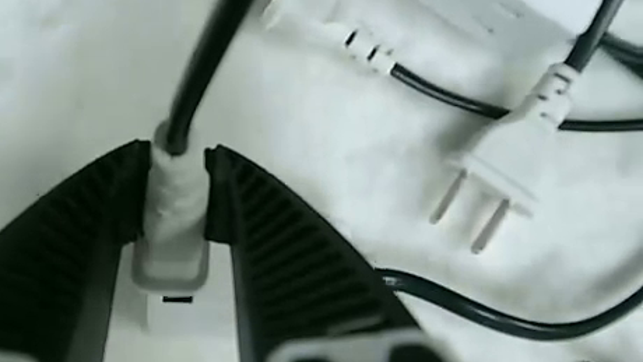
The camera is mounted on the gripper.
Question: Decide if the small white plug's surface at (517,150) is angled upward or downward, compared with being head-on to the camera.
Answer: Upward

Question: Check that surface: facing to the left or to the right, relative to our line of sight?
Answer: To the right

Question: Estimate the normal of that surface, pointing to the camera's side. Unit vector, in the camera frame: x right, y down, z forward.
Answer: (0.21, -0.07, -0.98)

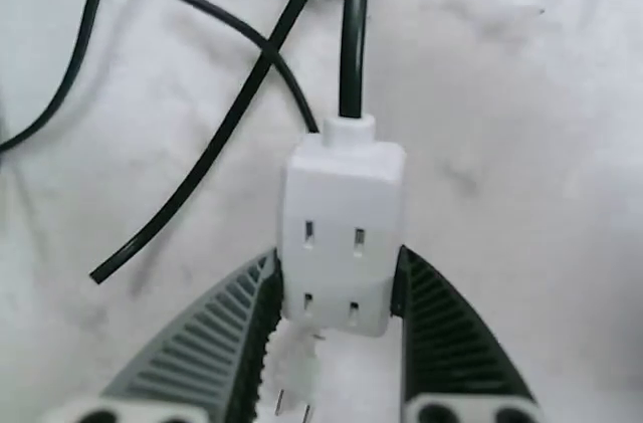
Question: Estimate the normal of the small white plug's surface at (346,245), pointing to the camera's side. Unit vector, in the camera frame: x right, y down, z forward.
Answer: (-0.15, 0.42, -0.90)

